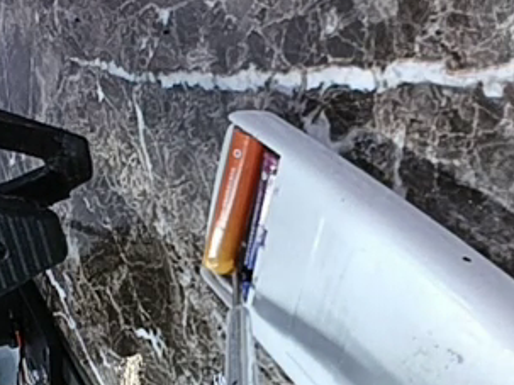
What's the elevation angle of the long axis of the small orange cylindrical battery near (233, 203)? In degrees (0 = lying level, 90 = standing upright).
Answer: 1°.
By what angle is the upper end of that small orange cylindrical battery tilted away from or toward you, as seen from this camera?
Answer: Toward me by 25°.
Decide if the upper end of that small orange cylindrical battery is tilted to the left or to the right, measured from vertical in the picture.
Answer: To the right.
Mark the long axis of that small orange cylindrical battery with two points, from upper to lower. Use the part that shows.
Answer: (251, 132) and (216, 273)
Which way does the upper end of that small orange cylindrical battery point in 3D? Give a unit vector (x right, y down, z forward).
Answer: x=0.24, y=-0.89, z=-0.40
